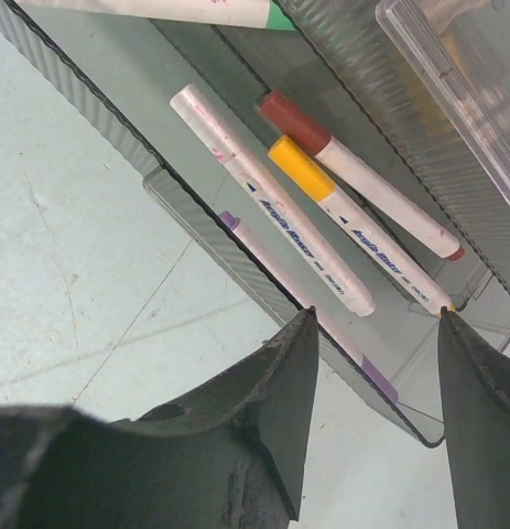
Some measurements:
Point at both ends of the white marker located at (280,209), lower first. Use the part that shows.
(370,314) and (179,91)
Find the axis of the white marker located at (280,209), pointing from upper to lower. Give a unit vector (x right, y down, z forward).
(0.66, 0.72, 0.21)
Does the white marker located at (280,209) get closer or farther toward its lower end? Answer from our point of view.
farther
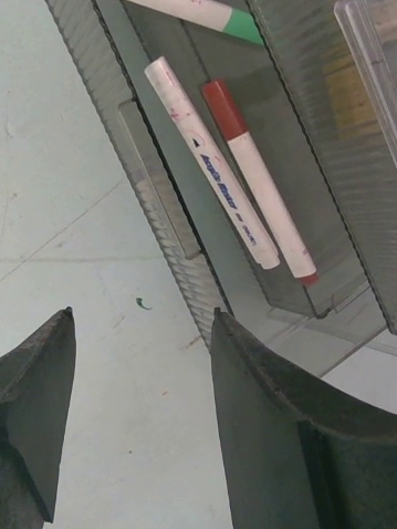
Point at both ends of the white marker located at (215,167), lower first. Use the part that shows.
(273,268) and (154,61)
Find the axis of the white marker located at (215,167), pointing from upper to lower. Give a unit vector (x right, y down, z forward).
(0.50, 0.81, 0.32)
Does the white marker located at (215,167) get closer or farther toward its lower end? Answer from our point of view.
farther
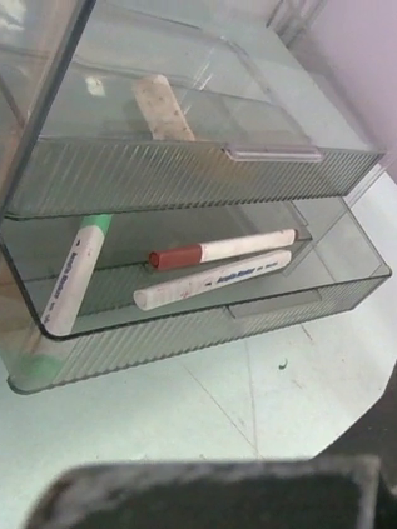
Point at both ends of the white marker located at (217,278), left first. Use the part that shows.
(135,303) and (292,255)
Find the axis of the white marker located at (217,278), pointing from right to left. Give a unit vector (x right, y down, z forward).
(-0.73, 0.22, -0.64)
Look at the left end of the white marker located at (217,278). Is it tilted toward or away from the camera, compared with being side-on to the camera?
toward
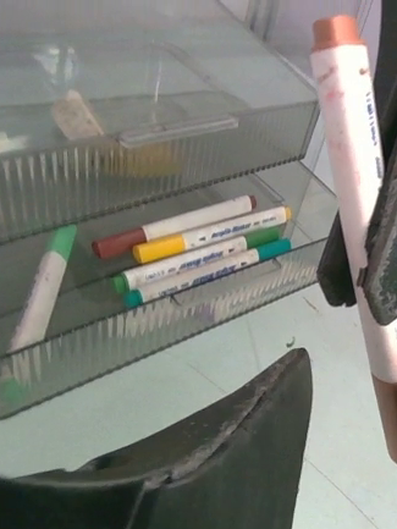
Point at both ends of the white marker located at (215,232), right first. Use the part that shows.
(291,210) and (134,256)
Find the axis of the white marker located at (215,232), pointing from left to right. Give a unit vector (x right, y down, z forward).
(0.85, -0.31, 0.42)
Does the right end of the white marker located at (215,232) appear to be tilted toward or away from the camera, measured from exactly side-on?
away
